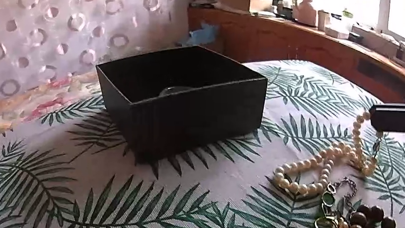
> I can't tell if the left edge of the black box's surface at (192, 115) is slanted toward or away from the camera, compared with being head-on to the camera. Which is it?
toward the camera
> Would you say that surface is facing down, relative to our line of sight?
yes
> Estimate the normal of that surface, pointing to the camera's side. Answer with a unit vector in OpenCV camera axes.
[0.51, 0.43, -0.75]
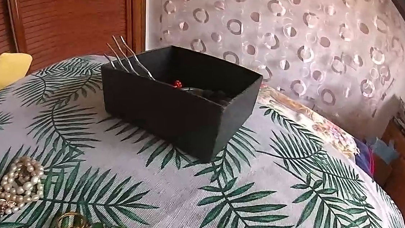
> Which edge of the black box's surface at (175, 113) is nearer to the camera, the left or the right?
the right edge
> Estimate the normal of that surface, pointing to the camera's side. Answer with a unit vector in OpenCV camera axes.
[-0.46, 0.36, -0.81]
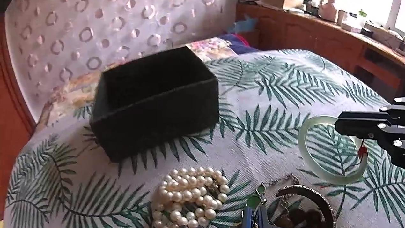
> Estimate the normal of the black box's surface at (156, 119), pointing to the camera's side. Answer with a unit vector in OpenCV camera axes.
[0.34, 0.55, -0.76]
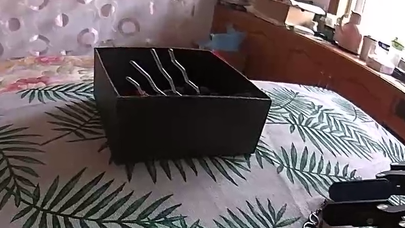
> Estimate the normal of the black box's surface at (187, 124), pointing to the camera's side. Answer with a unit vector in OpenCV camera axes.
[0.40, 0.47, -0.79]
